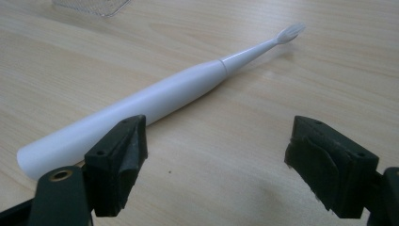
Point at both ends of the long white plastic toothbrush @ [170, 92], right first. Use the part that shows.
[305, 29] and [18, 163]
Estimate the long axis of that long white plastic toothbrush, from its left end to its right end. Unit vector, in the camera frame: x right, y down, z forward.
x=0.87, y=-0.44, z=0.22
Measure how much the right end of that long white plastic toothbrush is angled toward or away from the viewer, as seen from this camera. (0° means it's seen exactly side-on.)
away by 13°
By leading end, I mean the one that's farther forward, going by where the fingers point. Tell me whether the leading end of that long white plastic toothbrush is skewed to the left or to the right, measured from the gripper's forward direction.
right
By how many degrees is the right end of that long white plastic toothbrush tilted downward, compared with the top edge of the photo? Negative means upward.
-25
